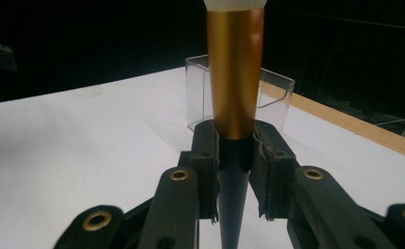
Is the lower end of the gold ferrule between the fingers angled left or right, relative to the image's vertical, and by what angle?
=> 2 deg left
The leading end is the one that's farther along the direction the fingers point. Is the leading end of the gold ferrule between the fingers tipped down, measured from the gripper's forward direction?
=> Yes
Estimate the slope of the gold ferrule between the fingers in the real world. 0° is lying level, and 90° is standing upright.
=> 86 deg
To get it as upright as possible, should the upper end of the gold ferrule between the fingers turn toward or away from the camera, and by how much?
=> 0 deg
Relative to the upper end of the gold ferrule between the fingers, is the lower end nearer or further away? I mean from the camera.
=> Further away
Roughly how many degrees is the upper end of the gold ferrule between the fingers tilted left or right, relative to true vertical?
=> 4 deg left
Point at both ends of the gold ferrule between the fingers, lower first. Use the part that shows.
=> (233, 138) and (238, 8)
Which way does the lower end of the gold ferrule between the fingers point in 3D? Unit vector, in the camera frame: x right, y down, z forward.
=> (0.04, 0.84, 0.54)
